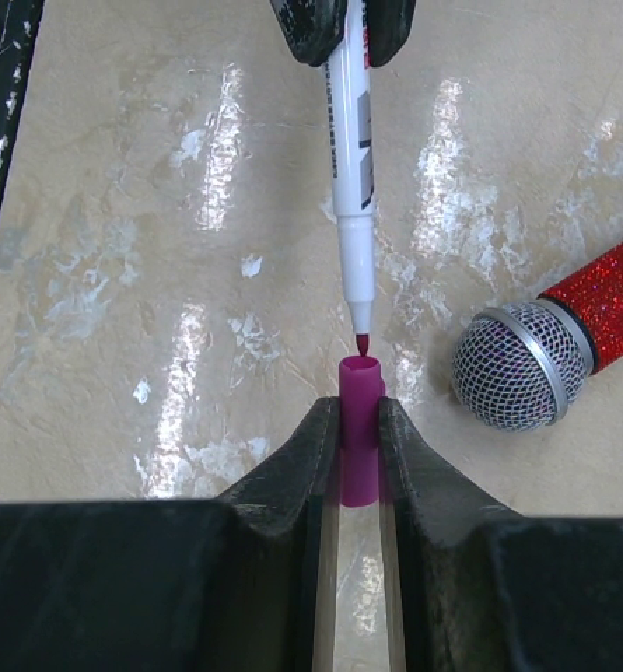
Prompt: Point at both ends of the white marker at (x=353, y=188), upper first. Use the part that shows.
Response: (x=342, y=0) and (x=362, y=349)

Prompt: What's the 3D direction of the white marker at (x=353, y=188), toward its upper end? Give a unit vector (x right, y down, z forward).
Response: [-0.08, -0.95, -0.29]

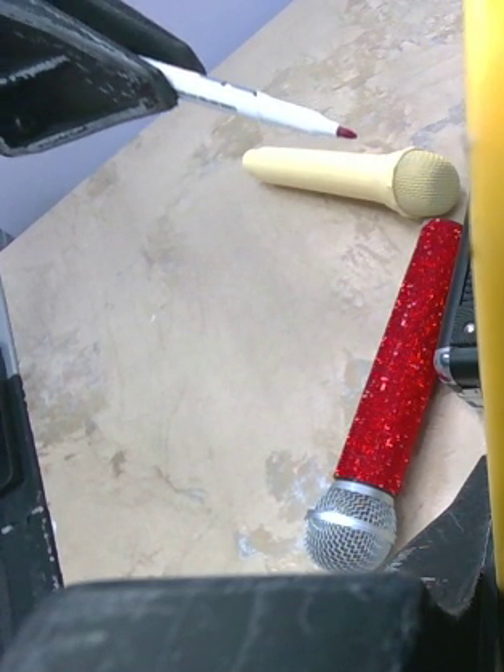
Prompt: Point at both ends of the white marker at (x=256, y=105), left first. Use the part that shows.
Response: (x=142, y=69) and (x=355, y=137)

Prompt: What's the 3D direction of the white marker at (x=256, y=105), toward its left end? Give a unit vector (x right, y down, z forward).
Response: [-0.82, -0.31, 0.48]

